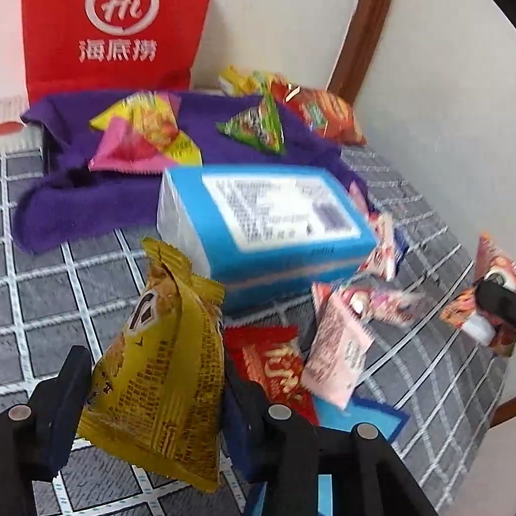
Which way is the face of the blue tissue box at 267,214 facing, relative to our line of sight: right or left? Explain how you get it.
Normal (right, down, forward): (0.39, -0.58, -0.72)
Result: Right.
